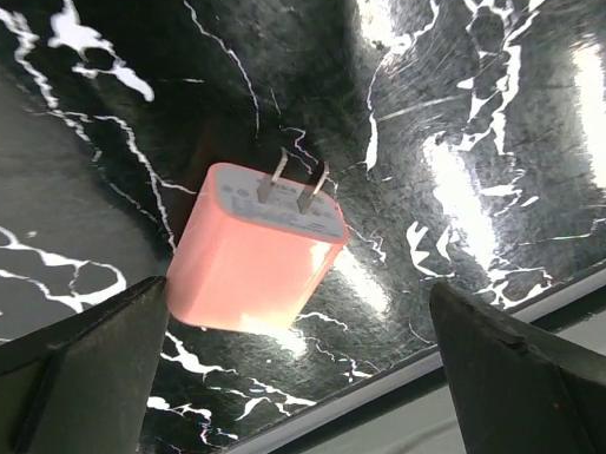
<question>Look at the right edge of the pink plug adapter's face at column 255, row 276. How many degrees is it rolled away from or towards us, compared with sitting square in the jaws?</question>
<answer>13 degrees away</answer>
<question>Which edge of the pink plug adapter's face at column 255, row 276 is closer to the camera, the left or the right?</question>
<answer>left</answer>
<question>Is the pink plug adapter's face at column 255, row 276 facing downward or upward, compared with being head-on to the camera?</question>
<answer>down</answer>
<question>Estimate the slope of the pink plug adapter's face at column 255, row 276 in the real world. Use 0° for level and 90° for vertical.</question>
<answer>5 degrees</answer>
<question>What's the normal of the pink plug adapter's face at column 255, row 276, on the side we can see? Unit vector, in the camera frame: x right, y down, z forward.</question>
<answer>(0.21, 0.58, -0.78)</answer>
